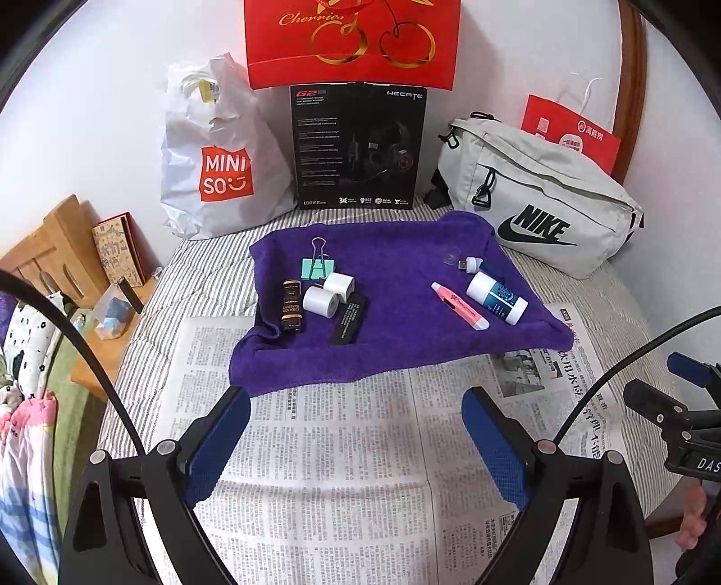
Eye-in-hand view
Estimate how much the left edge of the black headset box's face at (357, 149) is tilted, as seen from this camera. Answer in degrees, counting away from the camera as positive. -3
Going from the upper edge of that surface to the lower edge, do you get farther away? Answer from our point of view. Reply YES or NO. YES
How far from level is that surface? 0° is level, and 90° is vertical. 89°.
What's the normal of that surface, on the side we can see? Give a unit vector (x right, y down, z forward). x=0.05, y=0.73, z=-0.69
